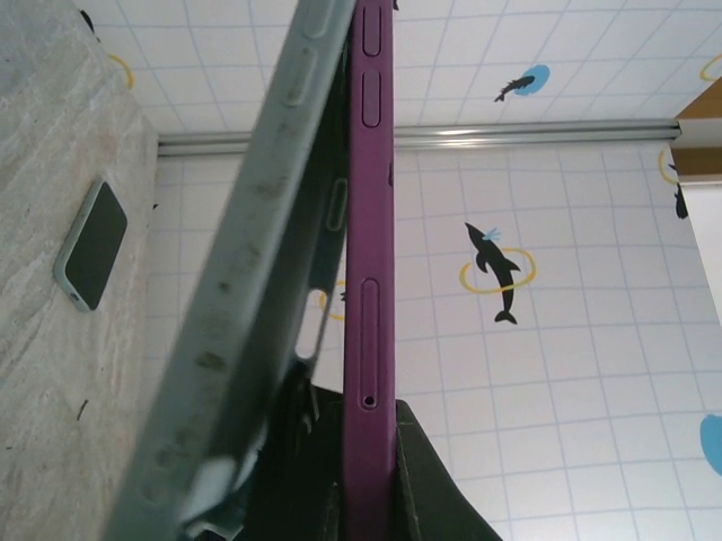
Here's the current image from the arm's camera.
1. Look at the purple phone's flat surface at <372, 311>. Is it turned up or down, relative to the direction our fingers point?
Up.
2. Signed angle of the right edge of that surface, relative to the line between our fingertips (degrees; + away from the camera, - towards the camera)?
5
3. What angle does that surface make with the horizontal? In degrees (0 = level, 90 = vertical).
89°.
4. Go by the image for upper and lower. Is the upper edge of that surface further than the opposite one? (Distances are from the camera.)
Yes.
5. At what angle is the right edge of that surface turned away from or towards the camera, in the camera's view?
Away from the camera by 6°.
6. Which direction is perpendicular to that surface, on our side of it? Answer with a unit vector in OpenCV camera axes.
(0.08, -0.23, -0.97)
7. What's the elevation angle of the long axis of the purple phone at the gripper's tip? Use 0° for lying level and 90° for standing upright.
5°.
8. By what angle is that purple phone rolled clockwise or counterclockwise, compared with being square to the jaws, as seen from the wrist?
Clockwise by 1°.
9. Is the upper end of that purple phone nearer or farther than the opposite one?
Farther.
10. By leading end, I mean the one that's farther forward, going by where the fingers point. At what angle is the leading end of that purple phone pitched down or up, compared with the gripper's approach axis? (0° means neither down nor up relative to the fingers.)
Up by 49°.
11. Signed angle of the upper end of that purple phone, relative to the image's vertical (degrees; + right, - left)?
0
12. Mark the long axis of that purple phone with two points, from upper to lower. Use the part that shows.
<372, 0> and <369, 540>
